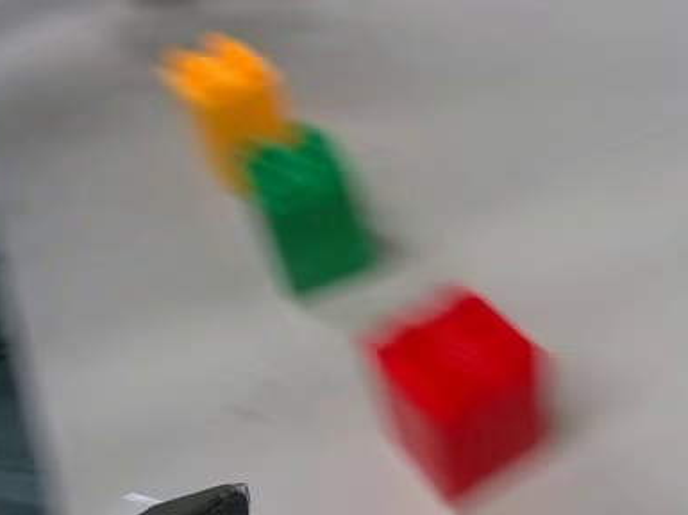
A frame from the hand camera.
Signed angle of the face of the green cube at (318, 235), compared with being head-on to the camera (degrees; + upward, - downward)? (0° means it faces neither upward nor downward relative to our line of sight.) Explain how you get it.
Normal (right, down, forward): [0.31, 0.48, -0.82]
Result: -28
